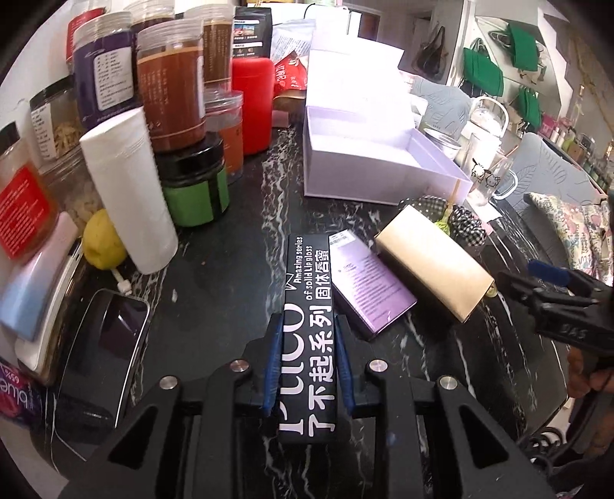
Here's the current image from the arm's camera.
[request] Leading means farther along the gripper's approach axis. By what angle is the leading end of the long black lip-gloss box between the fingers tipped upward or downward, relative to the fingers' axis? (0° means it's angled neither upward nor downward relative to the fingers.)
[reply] 36° up
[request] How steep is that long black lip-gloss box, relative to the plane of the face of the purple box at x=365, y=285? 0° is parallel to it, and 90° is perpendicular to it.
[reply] 1°
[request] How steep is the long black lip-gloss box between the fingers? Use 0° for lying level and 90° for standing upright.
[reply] 2°
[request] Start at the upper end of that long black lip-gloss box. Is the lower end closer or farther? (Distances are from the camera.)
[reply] closer
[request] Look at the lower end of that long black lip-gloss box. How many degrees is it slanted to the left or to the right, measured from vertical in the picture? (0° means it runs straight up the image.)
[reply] 1° left
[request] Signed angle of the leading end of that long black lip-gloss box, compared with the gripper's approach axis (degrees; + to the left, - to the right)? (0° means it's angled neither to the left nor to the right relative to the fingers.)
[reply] -2
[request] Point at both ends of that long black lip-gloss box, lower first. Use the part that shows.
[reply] x=305, y=444 and x=310, y=233
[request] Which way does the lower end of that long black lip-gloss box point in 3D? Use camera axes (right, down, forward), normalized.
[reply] (-0.03, 0.75, -0.66)
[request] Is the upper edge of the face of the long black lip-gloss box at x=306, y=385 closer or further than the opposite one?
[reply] further
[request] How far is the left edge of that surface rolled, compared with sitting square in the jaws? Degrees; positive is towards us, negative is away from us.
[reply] -1
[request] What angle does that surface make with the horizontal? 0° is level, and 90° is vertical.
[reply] 6°
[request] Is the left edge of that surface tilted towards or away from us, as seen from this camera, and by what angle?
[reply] 0°
